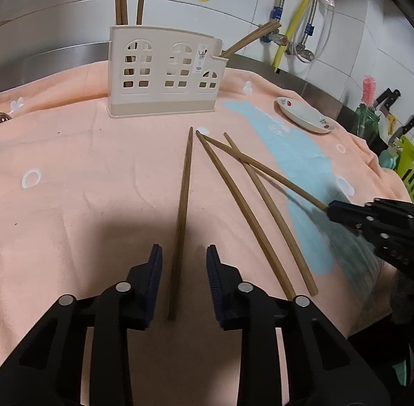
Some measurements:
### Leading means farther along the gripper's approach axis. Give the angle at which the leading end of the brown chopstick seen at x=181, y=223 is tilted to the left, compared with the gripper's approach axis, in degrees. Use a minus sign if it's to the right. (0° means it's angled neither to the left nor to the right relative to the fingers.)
-6

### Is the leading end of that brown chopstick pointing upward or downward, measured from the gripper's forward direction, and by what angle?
up by 33°

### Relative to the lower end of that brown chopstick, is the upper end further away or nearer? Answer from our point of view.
further away

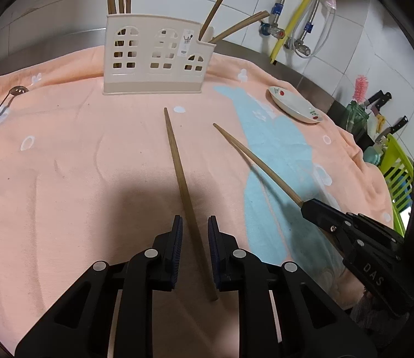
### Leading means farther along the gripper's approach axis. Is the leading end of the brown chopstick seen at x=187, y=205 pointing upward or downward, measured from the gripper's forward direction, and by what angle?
up by 39°

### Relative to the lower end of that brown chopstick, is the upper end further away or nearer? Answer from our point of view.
further away

